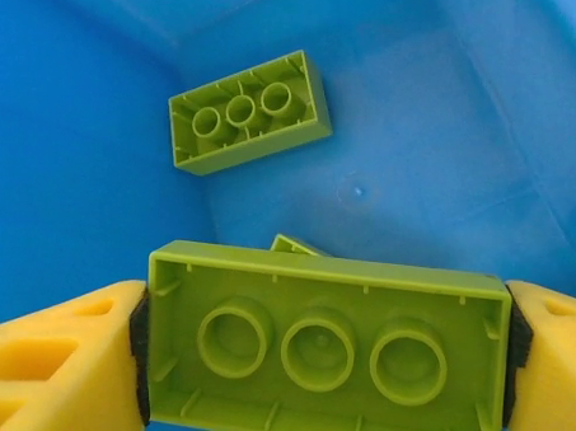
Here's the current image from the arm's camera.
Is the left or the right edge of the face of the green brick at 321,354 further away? The left edge.
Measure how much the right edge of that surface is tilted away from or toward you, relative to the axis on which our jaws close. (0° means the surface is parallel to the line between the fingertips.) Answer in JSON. {"direction": "toward", "degrees": 8}
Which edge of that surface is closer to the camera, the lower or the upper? The upper edge.
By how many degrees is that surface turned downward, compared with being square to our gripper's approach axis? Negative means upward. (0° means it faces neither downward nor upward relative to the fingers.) -24
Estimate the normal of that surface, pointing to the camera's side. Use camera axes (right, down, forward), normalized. x=-0.21, y=0.21, z=-0.95
